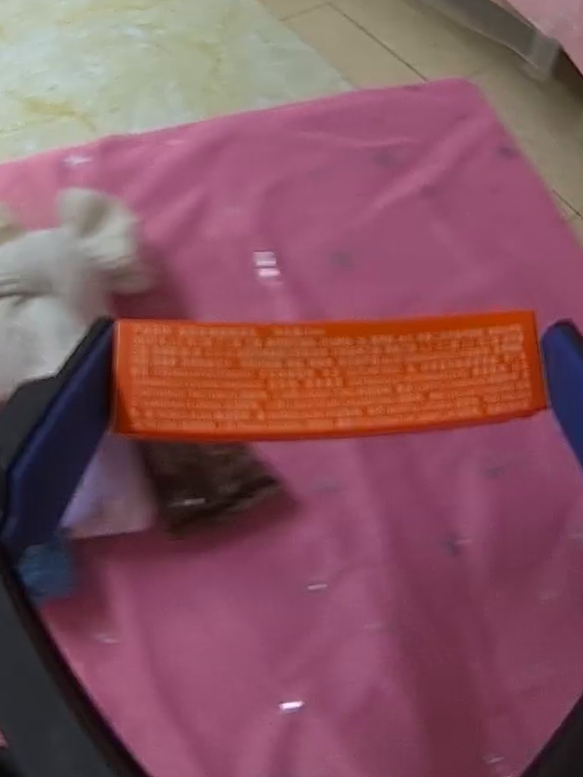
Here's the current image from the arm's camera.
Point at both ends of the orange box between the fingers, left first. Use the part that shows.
(114, 384) and (543, 359)
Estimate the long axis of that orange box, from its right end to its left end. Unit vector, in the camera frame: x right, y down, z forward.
[-1.00, 0.05, -0.02]
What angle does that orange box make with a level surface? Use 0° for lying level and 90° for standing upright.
2°
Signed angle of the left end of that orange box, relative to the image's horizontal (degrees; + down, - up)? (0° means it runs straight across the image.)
3
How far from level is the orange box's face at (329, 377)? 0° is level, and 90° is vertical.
11°
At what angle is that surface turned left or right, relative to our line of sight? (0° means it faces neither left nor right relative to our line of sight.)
5° right
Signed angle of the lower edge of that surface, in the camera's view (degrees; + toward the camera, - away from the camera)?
7
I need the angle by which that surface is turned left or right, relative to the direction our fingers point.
6° right
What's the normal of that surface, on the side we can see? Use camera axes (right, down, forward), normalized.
[0.02, -0.10, -1.00]
